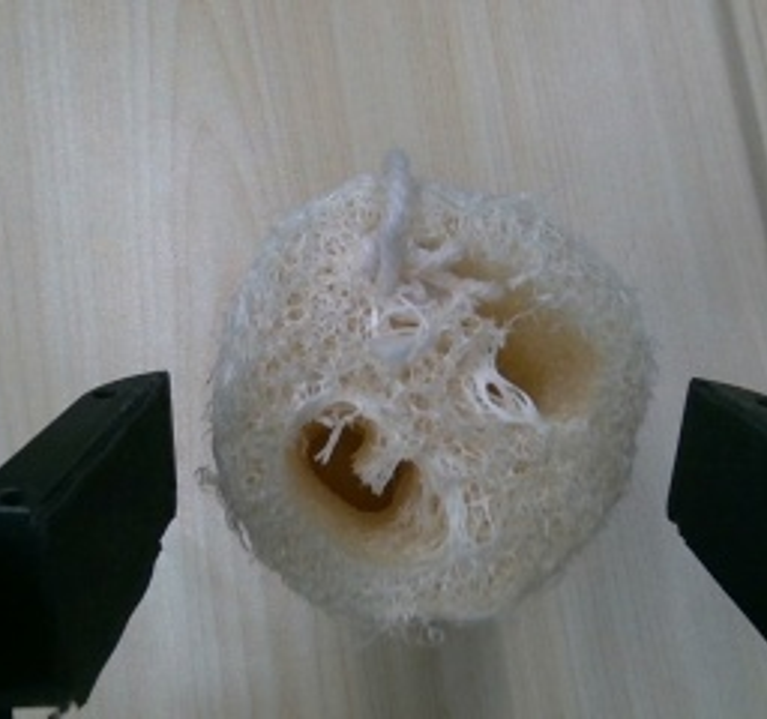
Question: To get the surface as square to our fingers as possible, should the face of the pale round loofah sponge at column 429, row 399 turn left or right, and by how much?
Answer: 0°

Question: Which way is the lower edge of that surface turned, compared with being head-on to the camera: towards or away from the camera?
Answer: Away

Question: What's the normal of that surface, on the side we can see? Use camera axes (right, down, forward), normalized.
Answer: [0.04, 0.08, -1.00]

